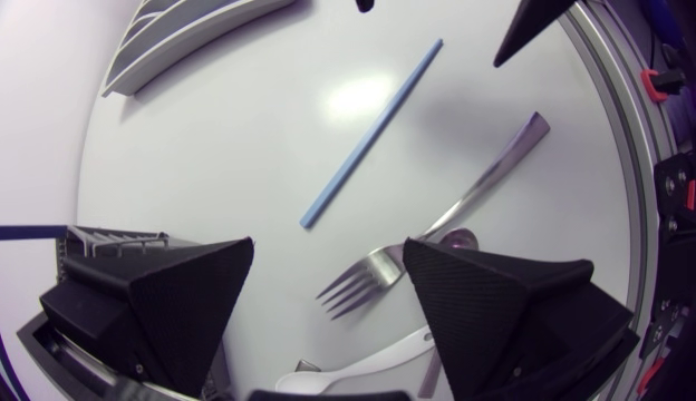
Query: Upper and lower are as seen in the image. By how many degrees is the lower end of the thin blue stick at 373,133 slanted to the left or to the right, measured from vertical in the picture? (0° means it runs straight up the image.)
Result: 37 degrees to the left
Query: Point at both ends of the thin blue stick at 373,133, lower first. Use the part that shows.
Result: 303,226 and 441,40
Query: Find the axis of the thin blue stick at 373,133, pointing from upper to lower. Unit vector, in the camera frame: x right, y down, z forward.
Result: [-0.60, 0.80, 0.06]
